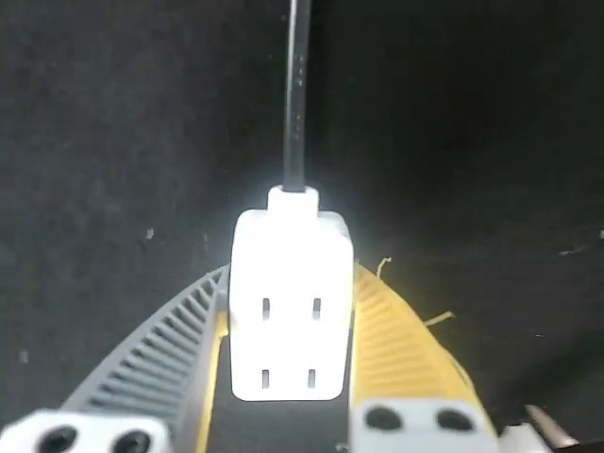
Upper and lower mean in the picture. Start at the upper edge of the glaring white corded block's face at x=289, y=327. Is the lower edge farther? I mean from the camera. yep
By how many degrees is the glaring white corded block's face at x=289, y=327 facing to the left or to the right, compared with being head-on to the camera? 1 deg right
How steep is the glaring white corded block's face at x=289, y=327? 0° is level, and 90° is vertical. 11 deg
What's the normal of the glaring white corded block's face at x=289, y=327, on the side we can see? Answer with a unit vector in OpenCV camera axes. (0.05, 0.37, -0.93)
